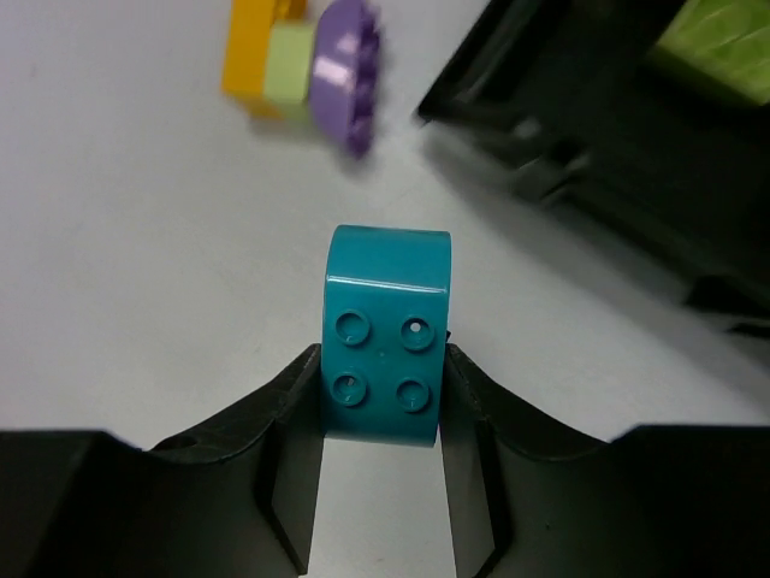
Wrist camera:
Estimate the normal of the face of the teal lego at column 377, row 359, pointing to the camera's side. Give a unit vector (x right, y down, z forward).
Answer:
x=-0.09, y=0.15, z=-0.98
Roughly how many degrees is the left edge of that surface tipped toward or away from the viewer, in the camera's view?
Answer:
6 degrees away
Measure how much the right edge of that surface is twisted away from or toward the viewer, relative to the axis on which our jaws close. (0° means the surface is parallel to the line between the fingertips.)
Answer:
5 degrees toward
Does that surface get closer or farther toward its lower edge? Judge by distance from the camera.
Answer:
Farther
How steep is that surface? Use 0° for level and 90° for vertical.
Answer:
7 degrees
